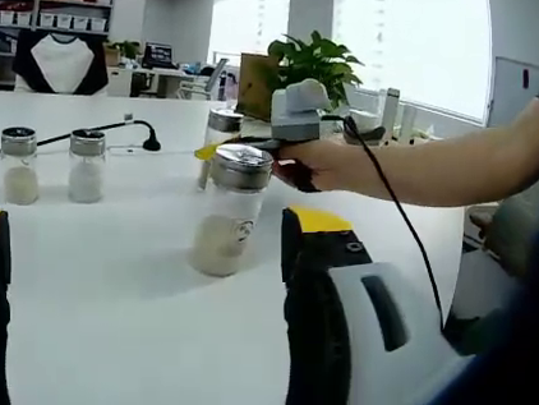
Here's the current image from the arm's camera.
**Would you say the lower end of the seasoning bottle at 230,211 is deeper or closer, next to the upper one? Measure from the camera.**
deeper

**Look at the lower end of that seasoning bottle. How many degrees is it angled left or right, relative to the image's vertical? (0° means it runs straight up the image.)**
17 degrees left

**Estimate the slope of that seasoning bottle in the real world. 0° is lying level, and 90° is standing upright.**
88 degrees

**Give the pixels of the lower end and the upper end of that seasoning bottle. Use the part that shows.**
208,274 and 247,146

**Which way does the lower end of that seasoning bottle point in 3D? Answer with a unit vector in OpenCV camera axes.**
x=-0.27, y=0.87, z=0.41

